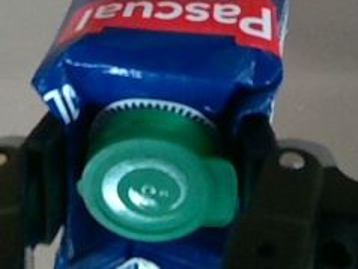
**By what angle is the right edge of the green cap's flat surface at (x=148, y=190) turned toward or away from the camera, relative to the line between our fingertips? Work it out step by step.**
Normal (right, down, forward): (-0.10, 0.55, -0.83)
Line between the fingertips: (1.00, -0.01, -0.04)
Result: Toward the camera by 4°.

